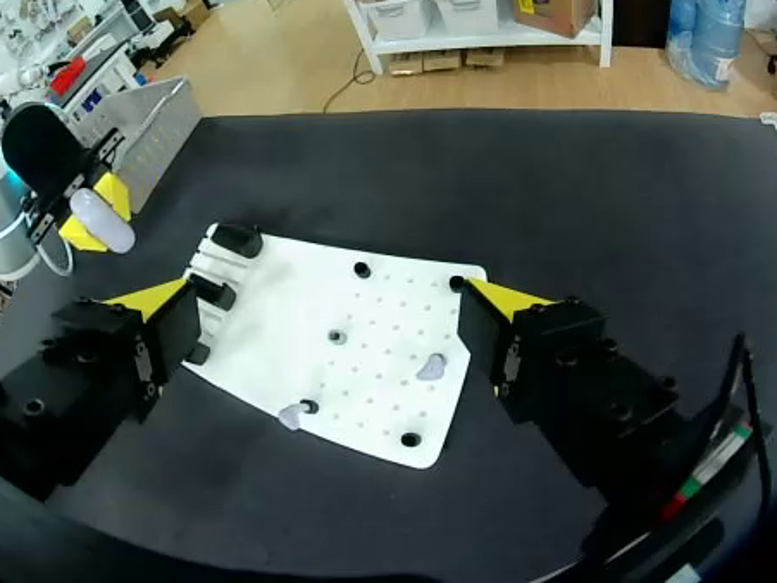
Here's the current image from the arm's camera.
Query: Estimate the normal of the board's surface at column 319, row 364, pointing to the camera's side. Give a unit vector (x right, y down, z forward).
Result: (-0.25, -0.36, -0.90)
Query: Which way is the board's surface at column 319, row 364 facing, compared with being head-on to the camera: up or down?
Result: Up.
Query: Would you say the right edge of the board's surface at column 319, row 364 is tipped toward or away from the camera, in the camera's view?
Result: Toward the camera.
